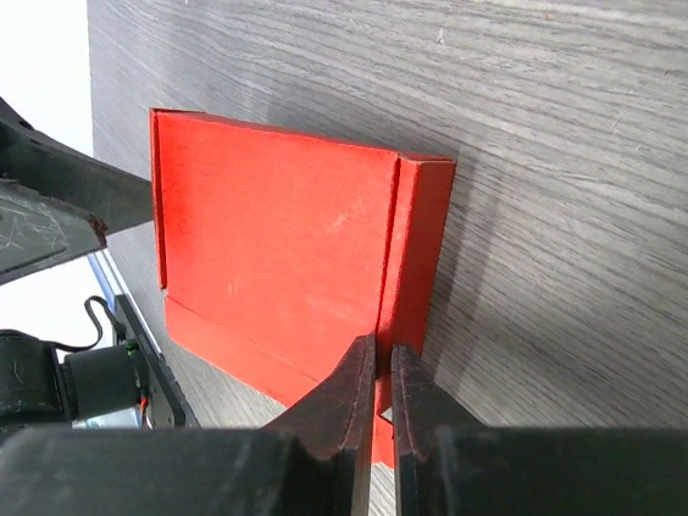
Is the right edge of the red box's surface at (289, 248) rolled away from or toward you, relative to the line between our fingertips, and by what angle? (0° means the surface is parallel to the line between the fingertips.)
36 deg toward
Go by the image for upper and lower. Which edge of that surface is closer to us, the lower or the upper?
upper
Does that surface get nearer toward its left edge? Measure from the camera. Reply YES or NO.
NO
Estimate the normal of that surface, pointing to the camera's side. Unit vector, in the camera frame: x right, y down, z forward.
(-0.66, 0.17, -0.73)
